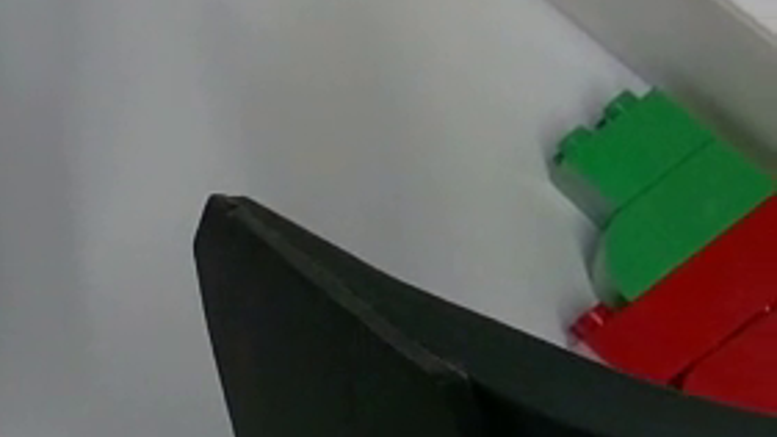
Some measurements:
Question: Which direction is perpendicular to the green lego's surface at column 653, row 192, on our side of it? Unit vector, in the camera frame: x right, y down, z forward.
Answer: [-0.02, -0.20, -0.98]

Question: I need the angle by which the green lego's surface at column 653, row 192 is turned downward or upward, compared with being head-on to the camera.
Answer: upward by 14°

